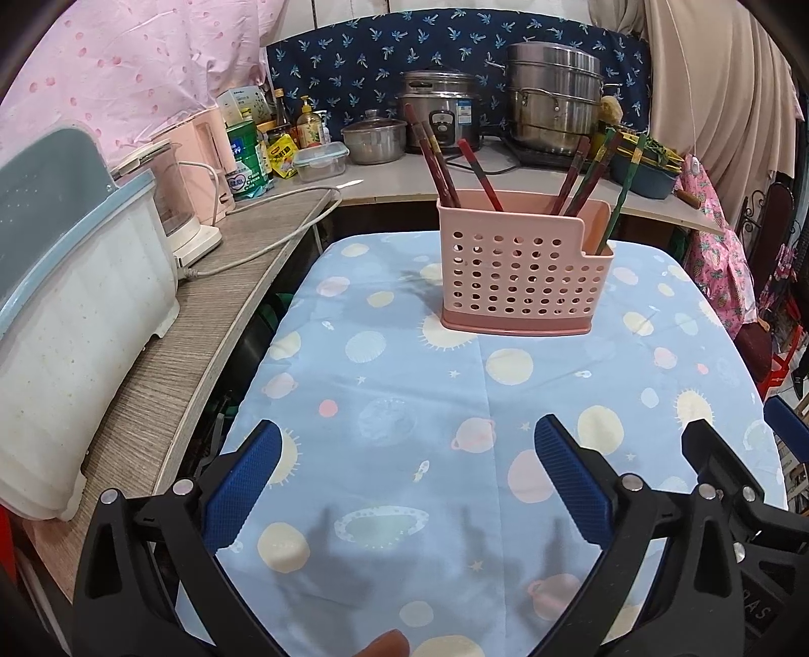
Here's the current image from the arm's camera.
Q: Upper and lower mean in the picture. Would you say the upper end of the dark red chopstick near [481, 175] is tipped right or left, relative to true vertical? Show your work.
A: Ends: upper [460, 139]; lower [500, 212]
Axis, lower to upper (right, down, forward): (-0.55, -0.43, -0.72)
Up: (-0.10, -0.70, -0.70)
Result: Left
